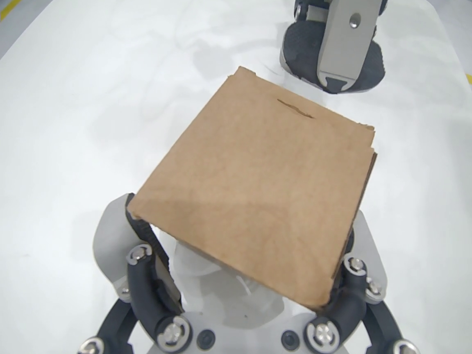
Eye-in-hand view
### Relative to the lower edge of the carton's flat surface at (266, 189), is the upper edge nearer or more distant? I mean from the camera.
more distant

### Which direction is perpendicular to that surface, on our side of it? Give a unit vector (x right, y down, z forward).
[0.05, -0.44, -0.90]

